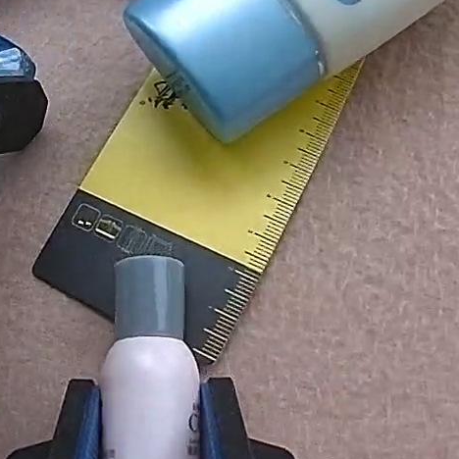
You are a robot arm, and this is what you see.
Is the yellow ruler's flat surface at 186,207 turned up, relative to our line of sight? yes
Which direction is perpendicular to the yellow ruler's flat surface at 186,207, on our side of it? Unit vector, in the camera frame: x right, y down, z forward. x=-0.04, y=-0.36, z=-0.93
